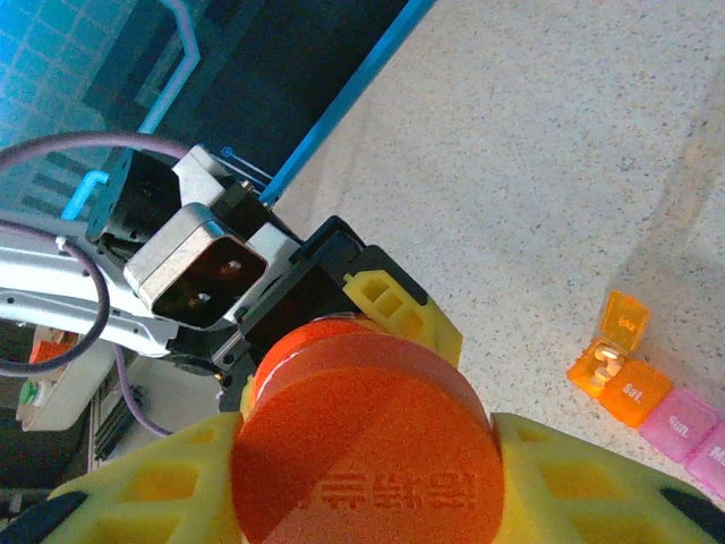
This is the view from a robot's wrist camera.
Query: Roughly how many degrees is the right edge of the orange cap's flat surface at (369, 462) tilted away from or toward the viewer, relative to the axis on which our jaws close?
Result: 0°.
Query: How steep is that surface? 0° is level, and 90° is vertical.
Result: 49°.
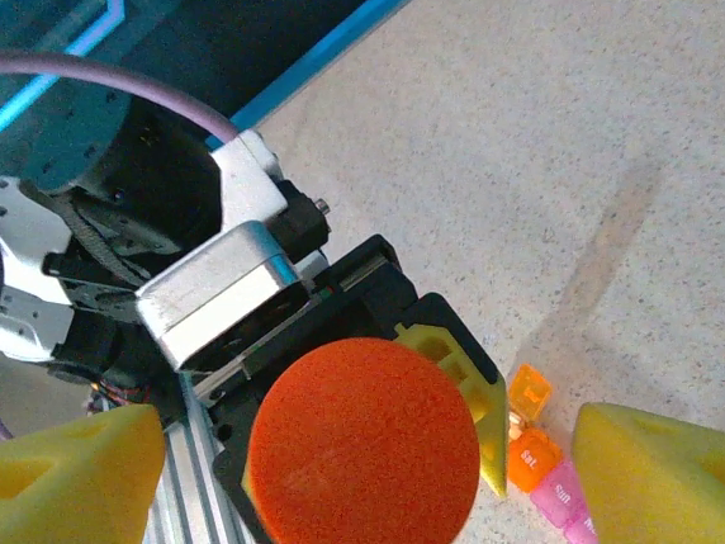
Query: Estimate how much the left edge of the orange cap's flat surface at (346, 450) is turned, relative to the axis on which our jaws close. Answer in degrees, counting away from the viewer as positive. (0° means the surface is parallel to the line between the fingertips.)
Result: 2
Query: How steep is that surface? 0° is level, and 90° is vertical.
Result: 25°.
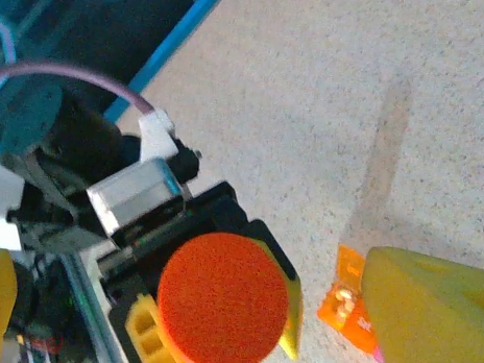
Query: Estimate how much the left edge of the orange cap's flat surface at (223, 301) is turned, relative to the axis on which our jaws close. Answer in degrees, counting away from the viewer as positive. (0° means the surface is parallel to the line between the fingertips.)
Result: 1
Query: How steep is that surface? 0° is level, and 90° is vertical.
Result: 36°.
